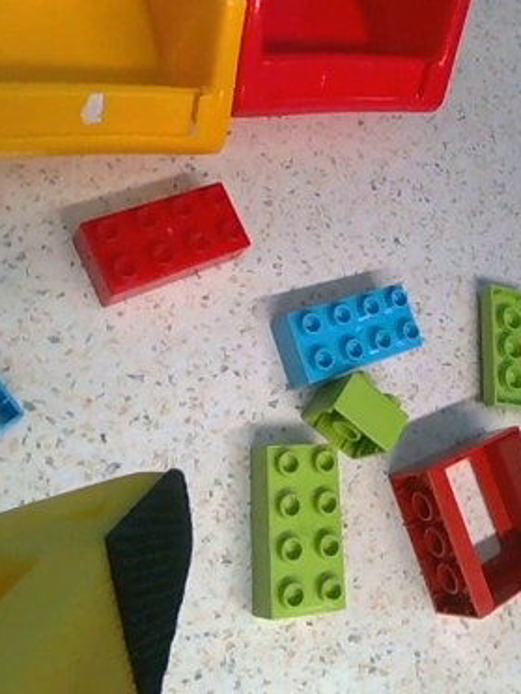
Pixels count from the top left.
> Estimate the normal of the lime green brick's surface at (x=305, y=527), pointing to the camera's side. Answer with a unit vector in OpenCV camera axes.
(0.35, -0.21, -0.91)
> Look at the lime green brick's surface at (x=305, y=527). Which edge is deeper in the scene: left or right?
Right.
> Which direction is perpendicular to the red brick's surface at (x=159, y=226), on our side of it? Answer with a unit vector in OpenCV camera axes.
(0.33, -0.19, -0.92)
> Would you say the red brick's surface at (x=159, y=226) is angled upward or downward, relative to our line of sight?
Up.
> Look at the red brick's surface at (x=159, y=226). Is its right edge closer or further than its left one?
Further.
